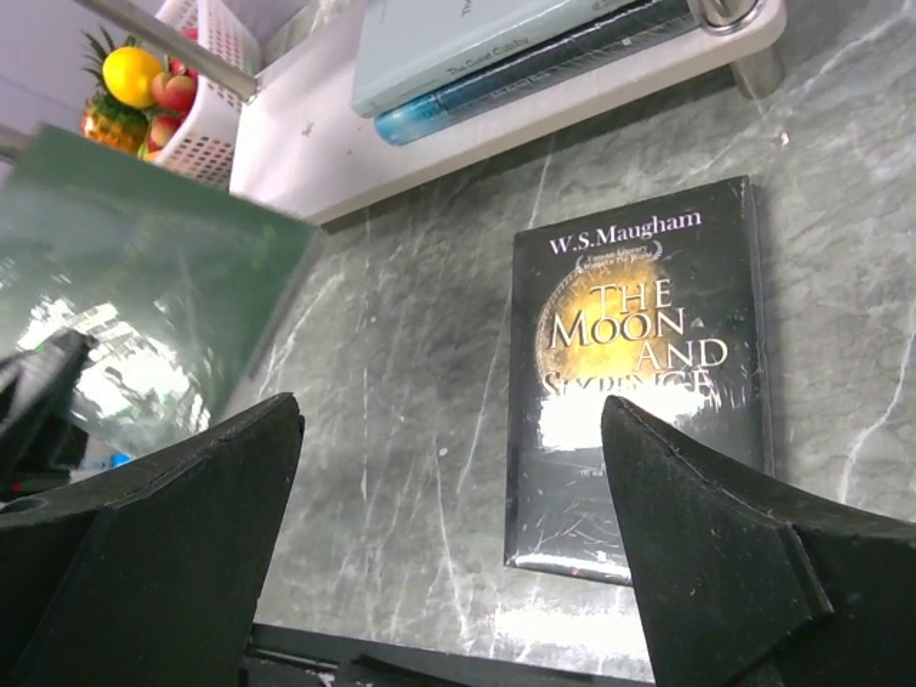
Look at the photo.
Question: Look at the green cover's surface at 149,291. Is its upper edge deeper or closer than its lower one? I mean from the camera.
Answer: Deeper

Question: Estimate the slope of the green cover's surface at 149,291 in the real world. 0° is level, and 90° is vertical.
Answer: 27 degrees

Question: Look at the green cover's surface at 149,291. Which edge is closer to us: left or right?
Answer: The right edge

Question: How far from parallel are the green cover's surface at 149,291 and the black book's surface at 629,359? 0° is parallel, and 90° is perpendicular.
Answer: 27 degrees

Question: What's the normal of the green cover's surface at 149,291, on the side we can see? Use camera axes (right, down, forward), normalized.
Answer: x=-0.21, y=-0.19, z=-0.96

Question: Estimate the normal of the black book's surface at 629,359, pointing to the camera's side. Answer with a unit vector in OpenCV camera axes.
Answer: x=-0.63, y=-0.20, z=-0.75

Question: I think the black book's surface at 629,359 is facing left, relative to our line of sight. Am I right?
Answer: Yes

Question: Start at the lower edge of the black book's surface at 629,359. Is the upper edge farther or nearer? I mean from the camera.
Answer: Farther

